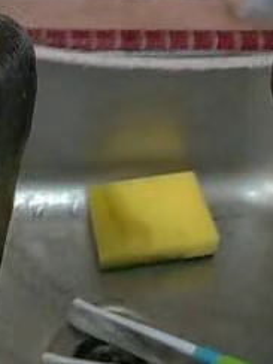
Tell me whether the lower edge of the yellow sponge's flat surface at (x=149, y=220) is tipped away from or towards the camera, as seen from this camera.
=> Towards the camera
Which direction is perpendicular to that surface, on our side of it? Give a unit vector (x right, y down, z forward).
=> [0.05, -0.54, -0.84]
